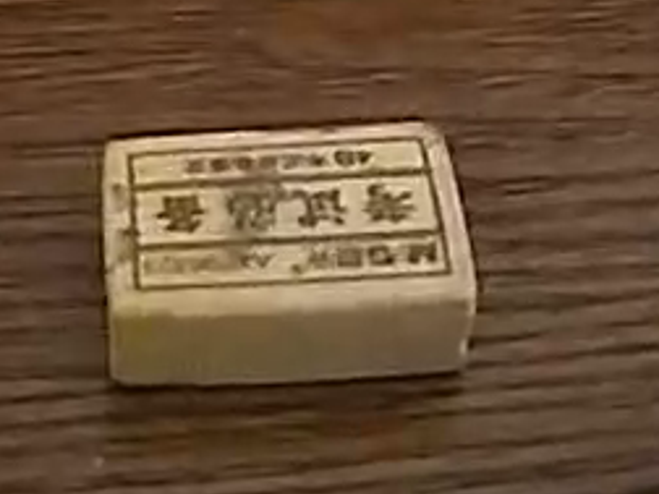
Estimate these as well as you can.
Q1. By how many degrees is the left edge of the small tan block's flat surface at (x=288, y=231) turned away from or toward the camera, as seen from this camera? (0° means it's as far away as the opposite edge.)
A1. Toward by 3 deg

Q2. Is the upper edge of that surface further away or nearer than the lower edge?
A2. Further away

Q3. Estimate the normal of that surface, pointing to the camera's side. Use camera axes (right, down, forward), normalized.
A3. x=0.06, y=-0.63, z=-0.77

